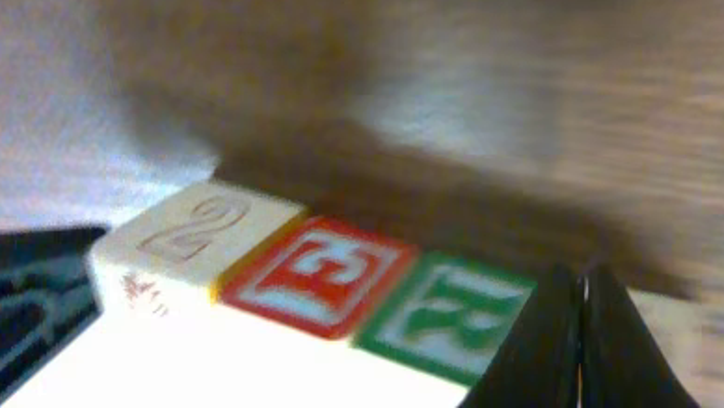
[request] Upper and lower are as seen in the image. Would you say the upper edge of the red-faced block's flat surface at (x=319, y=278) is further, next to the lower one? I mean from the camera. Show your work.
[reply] Normal (right, down, forward): x=-0.06, y=-0.81, z=-0.58
Result: Yes.
